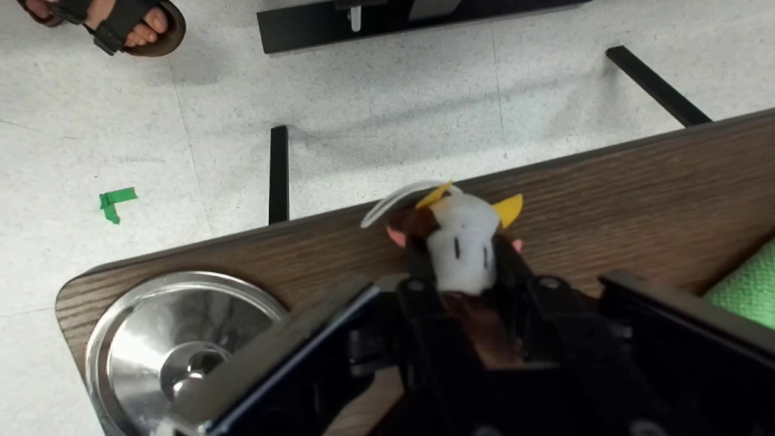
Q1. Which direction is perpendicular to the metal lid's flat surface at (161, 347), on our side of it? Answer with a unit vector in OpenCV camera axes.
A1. [-0.01, 0.21, -0.98]

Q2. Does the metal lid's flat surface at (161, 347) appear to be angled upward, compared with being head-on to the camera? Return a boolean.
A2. False

